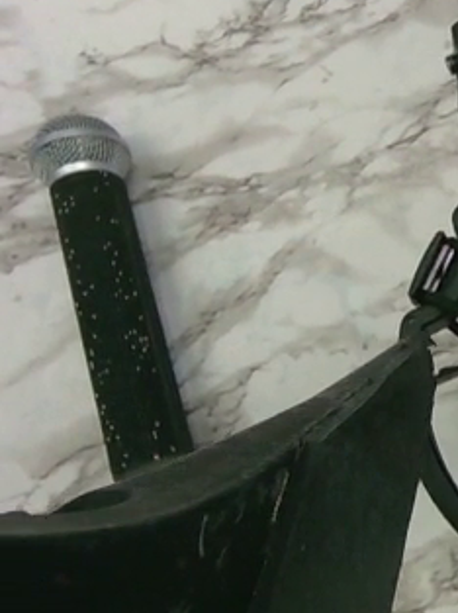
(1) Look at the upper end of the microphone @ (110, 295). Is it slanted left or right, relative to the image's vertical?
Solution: Left.
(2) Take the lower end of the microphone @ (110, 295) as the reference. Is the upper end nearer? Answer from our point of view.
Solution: No.
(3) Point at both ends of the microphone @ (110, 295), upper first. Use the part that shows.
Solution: (63, 116) and (156, 466)
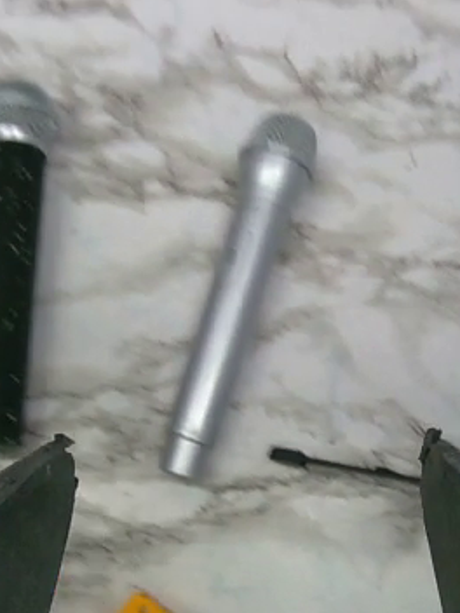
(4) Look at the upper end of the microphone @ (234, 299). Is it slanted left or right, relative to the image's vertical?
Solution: Right.
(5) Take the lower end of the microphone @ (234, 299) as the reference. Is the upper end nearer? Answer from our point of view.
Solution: No.
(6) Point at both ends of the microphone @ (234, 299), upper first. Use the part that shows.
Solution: (290, 115) and (179, 476)
